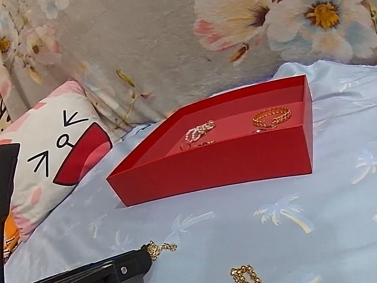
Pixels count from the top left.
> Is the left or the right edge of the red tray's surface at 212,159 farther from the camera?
the left edge
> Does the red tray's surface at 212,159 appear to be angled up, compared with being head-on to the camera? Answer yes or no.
no
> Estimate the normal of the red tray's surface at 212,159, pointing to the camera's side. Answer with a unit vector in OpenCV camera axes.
(-0.37, 0.46, -0.81)
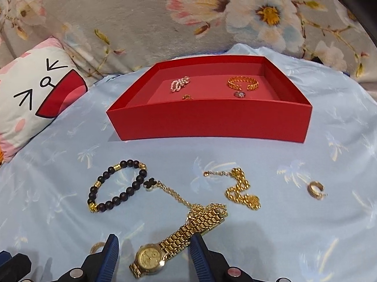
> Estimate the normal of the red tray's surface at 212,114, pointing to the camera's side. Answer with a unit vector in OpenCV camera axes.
(-0.16, 0.63, -0.76)
